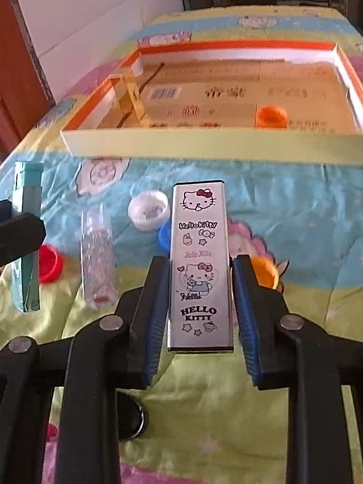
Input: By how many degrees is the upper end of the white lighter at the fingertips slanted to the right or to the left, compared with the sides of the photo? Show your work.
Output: Ends: upper (198, 180); lower (200, 353)
Result: left by 1 degree
